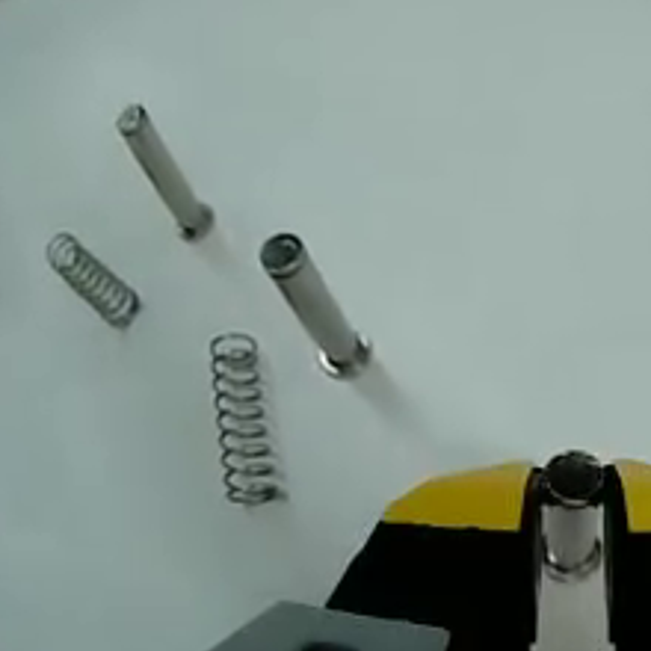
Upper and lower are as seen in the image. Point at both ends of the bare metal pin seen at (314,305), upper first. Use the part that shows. (273,237) and (357,371)
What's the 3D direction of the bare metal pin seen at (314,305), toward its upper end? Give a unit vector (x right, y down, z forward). x=-0.30, y=-0.46, z=-0.83
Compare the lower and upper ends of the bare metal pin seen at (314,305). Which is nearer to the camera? upper
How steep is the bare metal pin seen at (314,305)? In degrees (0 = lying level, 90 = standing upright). 89°
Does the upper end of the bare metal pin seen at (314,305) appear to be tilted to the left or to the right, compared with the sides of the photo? left
